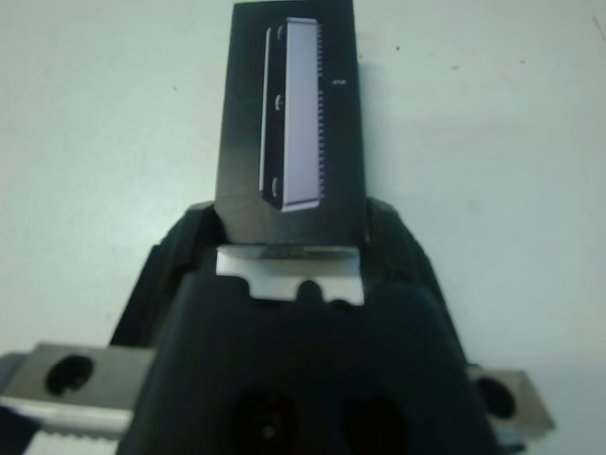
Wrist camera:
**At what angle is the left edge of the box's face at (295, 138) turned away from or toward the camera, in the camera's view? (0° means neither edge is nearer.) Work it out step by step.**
Normal (right, down, forward): [-0.04, -0.25, -0.97]
Result: Away from the camera by 4 deg

